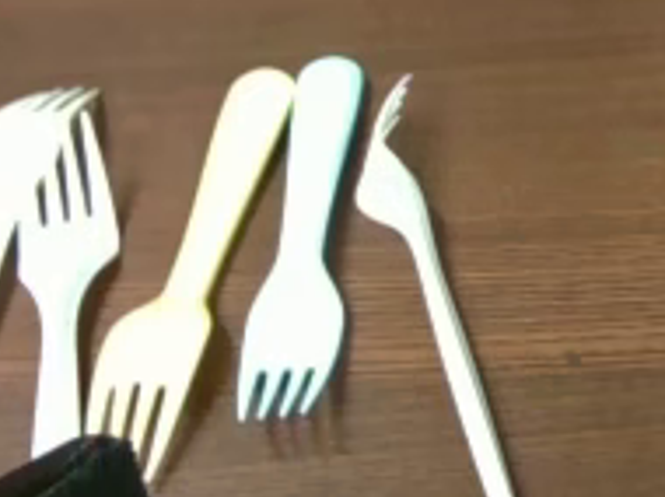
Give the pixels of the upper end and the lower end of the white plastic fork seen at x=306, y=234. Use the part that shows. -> x=330, y=56 and x=281, y=420
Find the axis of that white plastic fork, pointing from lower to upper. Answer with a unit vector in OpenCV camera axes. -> x=0.06, y=-0.71, z=0.70
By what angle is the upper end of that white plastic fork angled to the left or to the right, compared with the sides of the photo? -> Right by 8°
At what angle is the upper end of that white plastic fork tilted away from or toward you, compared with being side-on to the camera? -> Away by 46°
